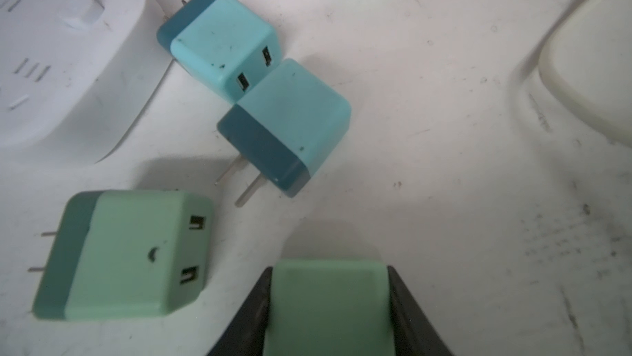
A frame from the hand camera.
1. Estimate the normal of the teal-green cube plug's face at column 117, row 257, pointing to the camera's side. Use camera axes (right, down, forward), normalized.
(-0.03, -0.20, -0.98)
